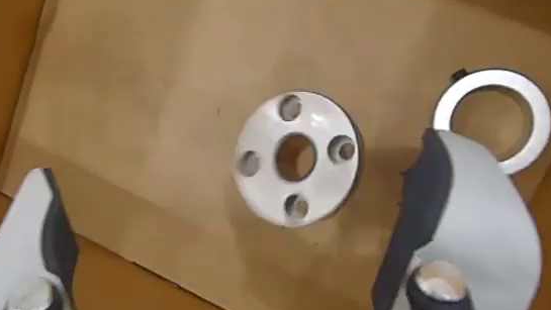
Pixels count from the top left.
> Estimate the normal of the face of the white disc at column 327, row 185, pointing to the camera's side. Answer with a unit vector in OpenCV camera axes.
x=-0.22, y=-0.01, z=-0.97
